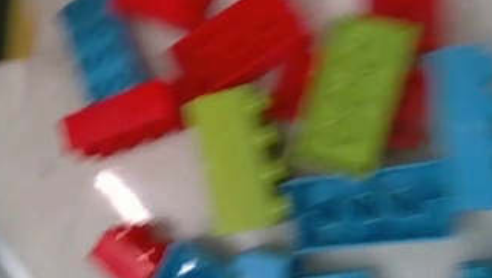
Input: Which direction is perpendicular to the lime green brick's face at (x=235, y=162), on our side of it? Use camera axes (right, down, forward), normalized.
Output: x=-0.29, y=-0.07, z=-0.96
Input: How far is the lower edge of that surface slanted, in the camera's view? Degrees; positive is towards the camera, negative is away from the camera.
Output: 2
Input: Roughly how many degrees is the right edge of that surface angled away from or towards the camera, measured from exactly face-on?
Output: Towards by 18 deg.
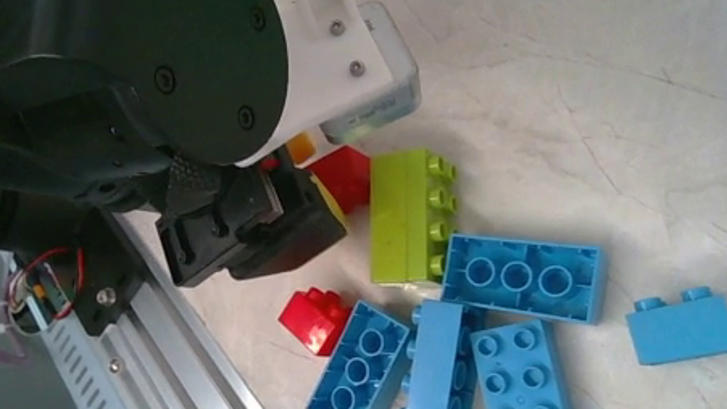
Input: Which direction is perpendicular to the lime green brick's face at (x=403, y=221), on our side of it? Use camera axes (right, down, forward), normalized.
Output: x=-0.48, y=-0.22, z=-0.85
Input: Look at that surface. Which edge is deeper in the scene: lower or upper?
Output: Upper.
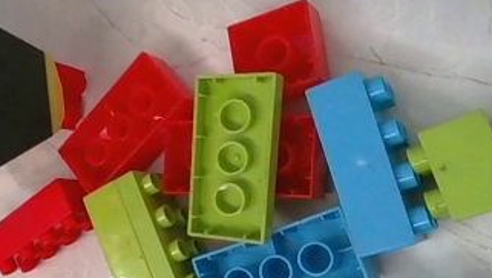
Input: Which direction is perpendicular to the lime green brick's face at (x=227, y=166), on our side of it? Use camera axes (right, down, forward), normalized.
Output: x=-0.36, y=-0.01, z=-0.93
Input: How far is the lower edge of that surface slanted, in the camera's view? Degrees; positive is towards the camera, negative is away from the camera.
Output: -2
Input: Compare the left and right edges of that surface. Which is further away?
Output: Left.
